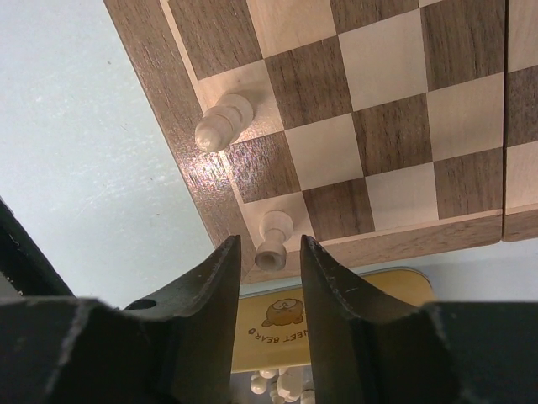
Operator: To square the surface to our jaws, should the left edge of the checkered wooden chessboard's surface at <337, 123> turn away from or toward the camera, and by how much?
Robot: turn it 7 degrees toward the camera
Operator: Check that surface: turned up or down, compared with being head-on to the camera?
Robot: down
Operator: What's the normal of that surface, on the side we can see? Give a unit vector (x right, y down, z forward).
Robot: (-0.13, 0.47, -0.87)
